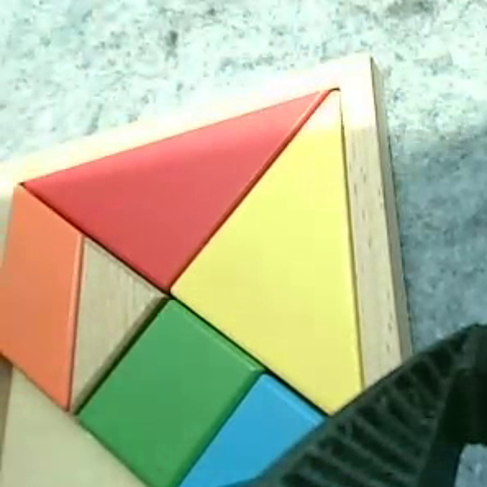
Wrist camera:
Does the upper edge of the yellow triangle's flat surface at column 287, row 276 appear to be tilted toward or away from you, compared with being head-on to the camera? away from me
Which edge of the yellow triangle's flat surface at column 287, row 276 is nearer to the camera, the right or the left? the right edge
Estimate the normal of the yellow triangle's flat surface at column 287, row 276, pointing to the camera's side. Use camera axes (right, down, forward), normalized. (-0.53, -0.38, -0.76)
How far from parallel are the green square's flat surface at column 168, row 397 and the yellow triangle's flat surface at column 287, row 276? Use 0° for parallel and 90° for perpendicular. 1 degree
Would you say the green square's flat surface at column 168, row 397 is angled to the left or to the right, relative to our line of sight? to the left
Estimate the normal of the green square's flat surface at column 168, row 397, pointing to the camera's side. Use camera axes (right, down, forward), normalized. (-0.54, -0.36, -0.76)
